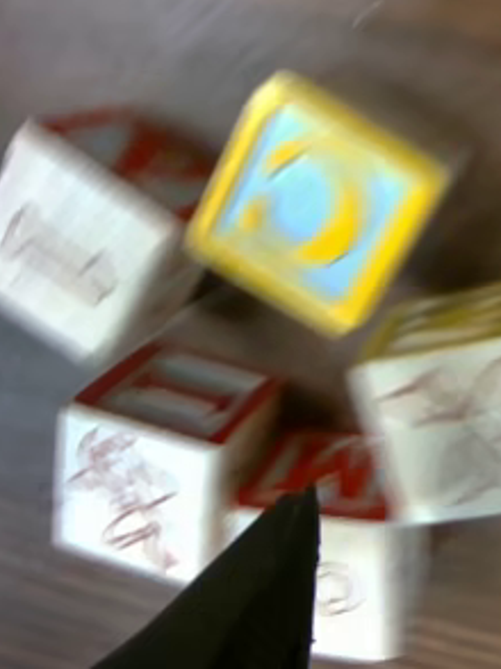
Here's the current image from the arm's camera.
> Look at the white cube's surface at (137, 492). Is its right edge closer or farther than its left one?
closer
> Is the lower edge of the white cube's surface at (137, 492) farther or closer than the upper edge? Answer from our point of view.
farther
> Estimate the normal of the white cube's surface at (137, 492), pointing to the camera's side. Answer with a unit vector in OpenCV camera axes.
(-0.37, 0.38, -0.85)
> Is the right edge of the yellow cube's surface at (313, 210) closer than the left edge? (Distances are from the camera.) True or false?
true
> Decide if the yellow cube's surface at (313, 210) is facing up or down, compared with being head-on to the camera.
down
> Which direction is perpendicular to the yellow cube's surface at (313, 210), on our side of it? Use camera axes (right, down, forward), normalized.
(-0.38, 0.37, -0.85)
